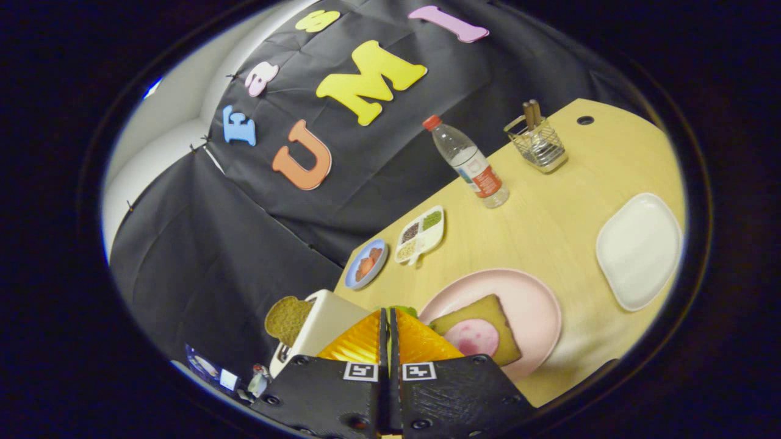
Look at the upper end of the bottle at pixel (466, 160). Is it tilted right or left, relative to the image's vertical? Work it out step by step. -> Ends: upper (428, 119); lower (500, 205)
Result: Left
